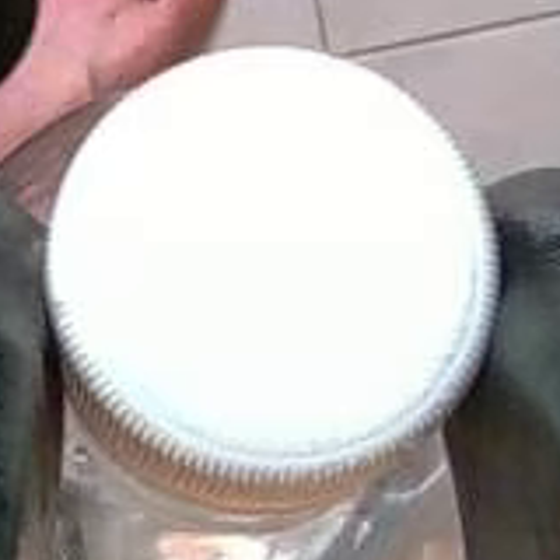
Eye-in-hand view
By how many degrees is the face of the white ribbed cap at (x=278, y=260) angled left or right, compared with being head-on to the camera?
3 deg right
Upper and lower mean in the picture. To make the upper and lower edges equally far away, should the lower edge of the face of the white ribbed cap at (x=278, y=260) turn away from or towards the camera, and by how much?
turn it 22 deg away from the camera
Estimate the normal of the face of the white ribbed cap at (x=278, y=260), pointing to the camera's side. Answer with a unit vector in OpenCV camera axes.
(0.05, -0.37, -0.93)
